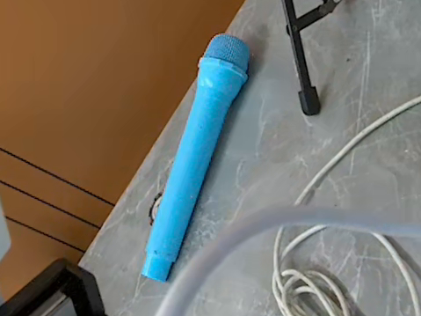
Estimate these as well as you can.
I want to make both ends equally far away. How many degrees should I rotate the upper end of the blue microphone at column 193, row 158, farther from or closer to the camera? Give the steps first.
Ends: upper column 233, row 36; lower column 152, row 279
Axis, lower to upper (right, down, forward): [0.33, -0.94, 0.11]
Result: Turn it 6 deg closer to the camera

